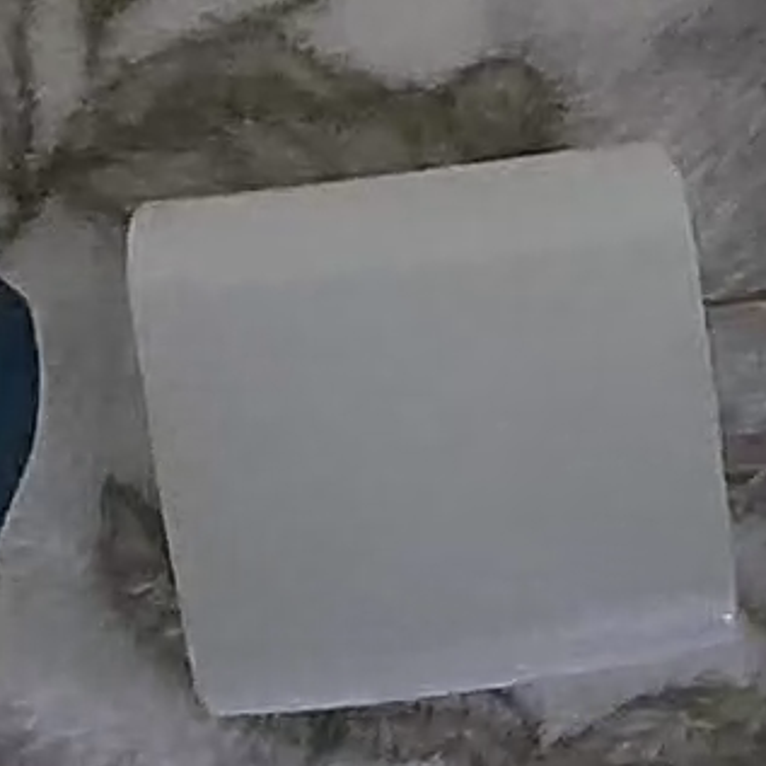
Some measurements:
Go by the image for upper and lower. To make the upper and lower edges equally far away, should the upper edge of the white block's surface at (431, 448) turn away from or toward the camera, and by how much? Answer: turn it 11° away from the camera
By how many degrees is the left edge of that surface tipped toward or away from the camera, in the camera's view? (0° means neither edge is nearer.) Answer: 1° away
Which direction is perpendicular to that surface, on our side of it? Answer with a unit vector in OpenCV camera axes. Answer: x=-0.06, y=0.15, z=-0.99
